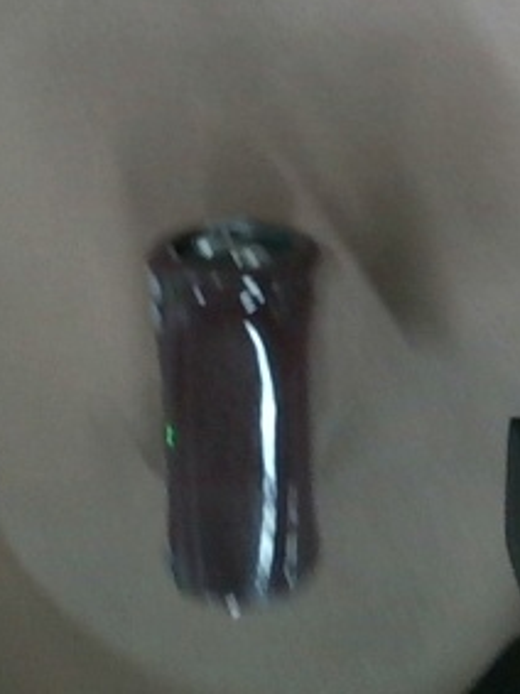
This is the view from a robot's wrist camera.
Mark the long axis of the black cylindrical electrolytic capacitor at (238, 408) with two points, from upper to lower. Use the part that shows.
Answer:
(232, 222) and (244, 613)
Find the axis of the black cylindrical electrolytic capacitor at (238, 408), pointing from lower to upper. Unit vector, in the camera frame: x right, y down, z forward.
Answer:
x=-0.03, y=-0.94, z=-0.34
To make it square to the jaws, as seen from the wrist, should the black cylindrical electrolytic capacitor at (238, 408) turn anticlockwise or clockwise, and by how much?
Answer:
0°.
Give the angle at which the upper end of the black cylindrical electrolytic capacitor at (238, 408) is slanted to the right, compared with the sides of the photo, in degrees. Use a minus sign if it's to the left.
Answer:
-2
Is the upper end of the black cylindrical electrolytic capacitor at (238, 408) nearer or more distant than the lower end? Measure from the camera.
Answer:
Nearer.
